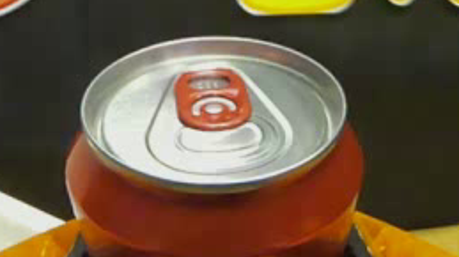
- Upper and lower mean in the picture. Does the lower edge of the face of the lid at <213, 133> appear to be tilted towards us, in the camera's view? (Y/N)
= Y
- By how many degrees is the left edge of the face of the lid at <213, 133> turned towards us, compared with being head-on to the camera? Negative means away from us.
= -3
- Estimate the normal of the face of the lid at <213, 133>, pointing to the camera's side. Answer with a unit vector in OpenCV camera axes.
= (-0.02, -0.70, -0.72)
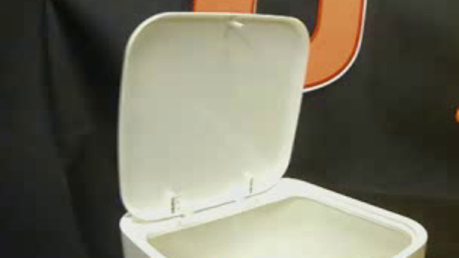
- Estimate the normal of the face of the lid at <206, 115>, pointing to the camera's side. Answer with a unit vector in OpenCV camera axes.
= (0.63, 0.31, -0.71)
